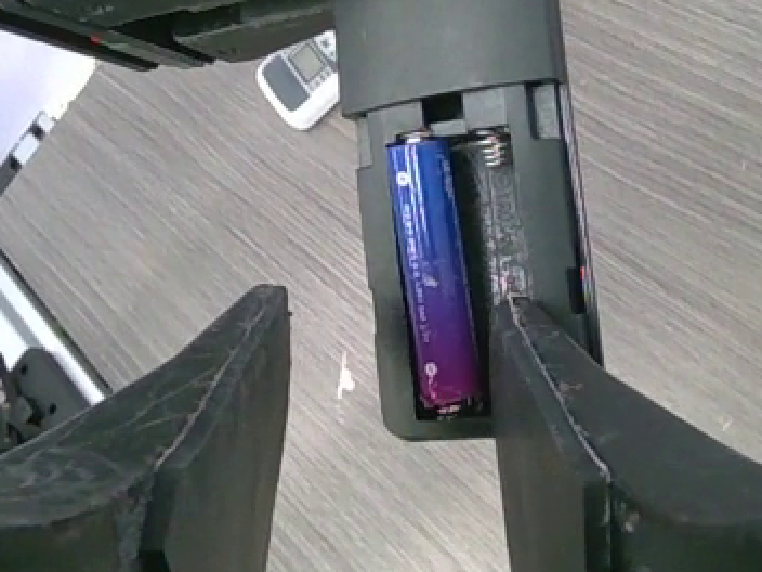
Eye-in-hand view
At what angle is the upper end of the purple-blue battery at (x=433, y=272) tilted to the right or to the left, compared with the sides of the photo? 7 degrees to the left.
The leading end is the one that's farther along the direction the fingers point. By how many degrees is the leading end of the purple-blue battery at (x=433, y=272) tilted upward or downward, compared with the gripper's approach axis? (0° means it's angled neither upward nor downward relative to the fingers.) 35 degrees upward.
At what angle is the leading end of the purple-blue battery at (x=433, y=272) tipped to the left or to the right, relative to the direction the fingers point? 9 degrees to the left.
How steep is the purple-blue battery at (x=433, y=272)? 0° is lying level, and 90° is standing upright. 20 degrees.
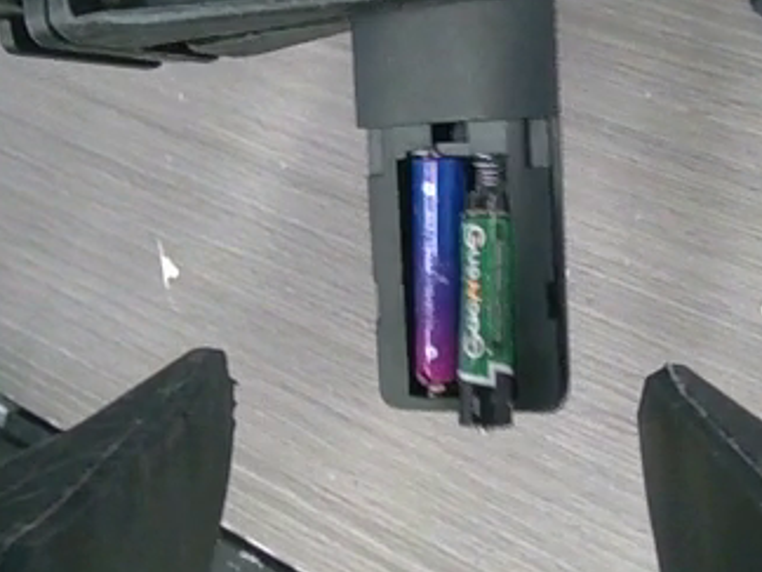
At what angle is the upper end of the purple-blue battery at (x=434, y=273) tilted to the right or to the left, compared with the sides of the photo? 1 degree to the right.
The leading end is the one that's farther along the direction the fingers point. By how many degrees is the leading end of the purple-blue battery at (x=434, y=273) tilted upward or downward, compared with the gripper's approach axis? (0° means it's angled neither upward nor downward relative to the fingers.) 42 degrees upward.
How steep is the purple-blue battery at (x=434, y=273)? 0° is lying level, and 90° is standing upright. 3 degrees.
